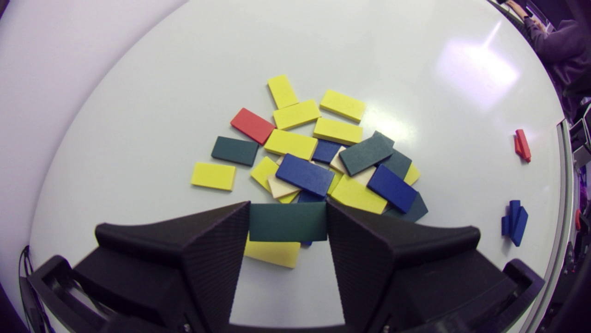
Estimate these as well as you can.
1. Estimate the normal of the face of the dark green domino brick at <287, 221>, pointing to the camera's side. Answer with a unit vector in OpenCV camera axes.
x=-0.01, y=-0.16, z=-0.99
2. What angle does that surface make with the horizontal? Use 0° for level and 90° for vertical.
10 degrees
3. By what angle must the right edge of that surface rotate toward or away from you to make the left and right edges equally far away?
Turn it 3 degrees away from me
